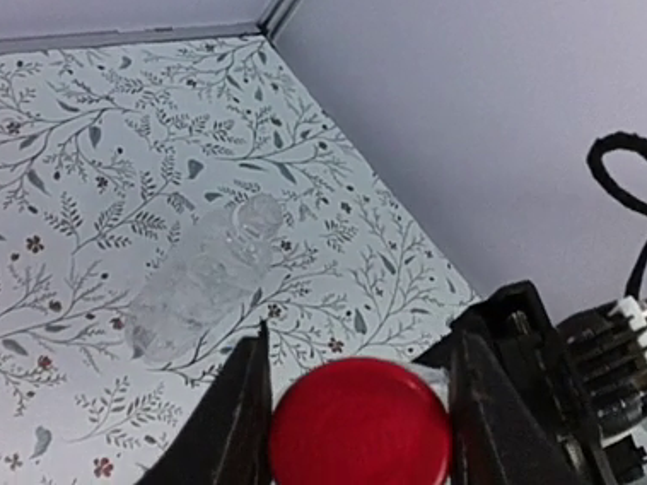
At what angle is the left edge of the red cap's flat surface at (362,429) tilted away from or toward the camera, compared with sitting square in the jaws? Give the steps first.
Normal (right, down, forward): (-0.06, -0.28, -0.96)
Line between the fingertips: (1.00, 0.01, -0.07)
Result: 0°
